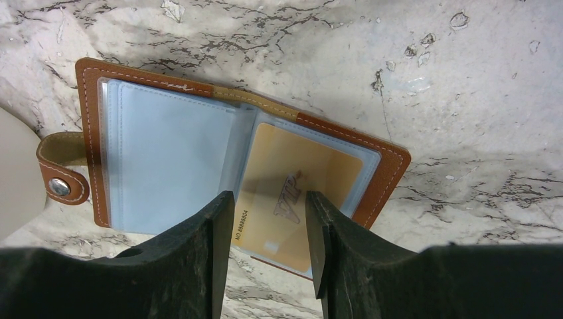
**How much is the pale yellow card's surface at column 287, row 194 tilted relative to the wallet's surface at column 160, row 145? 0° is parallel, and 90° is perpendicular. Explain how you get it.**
Normal (right, down, forward): (-0.19, 0.43, -0.88)
Other normal: (0.05, 0.51, -0.86)
Result: 14 degrees.

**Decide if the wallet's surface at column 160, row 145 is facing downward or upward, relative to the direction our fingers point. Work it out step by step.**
Normal (right, down, forward): (0.05, 0.51, -0.86)
Fingers: (-0.01, -0.76, 0.64)
Result: Up.

